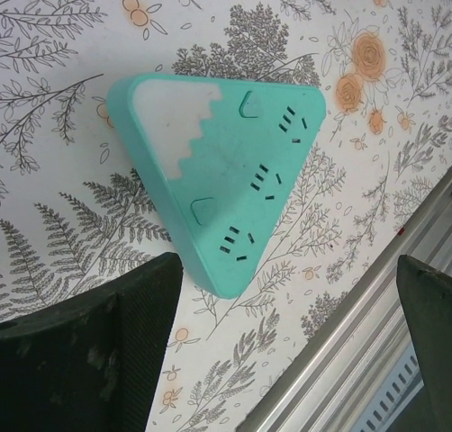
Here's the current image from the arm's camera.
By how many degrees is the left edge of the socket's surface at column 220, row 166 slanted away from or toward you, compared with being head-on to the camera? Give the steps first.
Normal (right, down, forward): (0.53, 0.16, -0.83)
Result: 31 degrees toward
